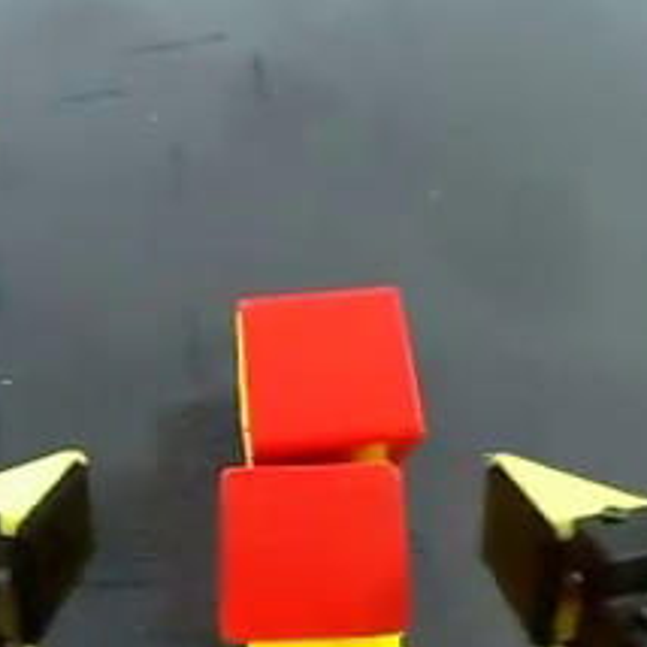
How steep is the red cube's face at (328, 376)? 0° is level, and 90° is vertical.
1°.
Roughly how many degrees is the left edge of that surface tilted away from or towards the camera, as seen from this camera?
3° towards.
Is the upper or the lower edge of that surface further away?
Upper.
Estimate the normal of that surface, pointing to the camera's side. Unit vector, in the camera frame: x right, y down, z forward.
x=0.04, y=-0.43, z=-0.90
